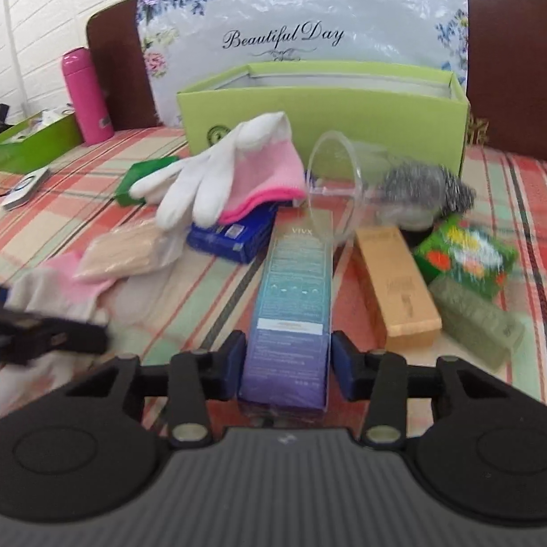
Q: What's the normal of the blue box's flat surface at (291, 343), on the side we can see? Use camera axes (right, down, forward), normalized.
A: [-0.03, -0.71, -0.71]
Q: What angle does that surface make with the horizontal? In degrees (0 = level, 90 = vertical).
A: 5 deg
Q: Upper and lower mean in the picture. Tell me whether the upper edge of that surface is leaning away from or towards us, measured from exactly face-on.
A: Away from us
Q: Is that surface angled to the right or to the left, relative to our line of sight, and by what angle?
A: 0 deg
